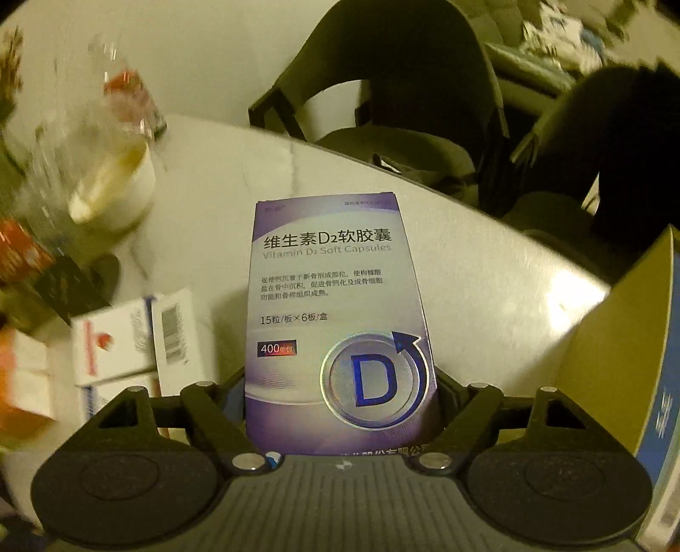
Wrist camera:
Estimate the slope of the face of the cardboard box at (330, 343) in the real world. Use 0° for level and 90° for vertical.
11 degrees.
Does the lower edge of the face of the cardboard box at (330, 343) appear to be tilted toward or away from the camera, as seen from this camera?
Toward.
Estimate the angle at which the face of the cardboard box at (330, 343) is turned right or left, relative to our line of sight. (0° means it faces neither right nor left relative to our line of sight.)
Right by 1 degree.
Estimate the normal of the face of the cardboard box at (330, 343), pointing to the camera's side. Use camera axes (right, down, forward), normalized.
[0.04, -0.45, -0.89]
